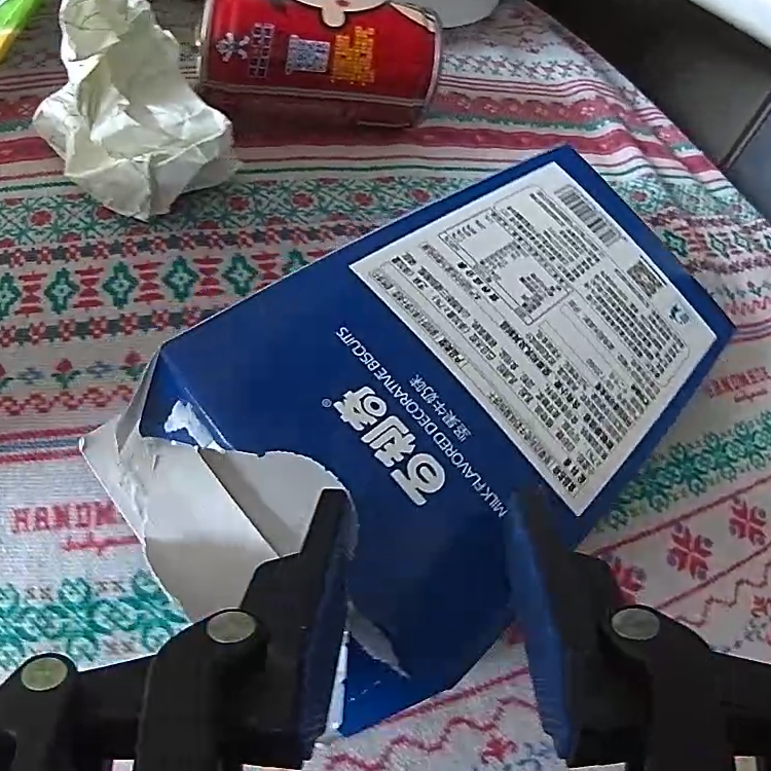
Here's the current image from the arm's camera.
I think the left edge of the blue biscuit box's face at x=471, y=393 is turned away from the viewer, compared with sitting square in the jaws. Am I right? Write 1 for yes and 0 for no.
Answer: 0
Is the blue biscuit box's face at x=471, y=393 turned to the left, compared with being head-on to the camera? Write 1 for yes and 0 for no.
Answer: 0
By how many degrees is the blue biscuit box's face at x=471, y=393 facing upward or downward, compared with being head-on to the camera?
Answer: up by 24 degrees
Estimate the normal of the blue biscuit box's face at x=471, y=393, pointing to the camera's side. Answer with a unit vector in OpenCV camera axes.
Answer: (0.34, -0.37, -0.87)
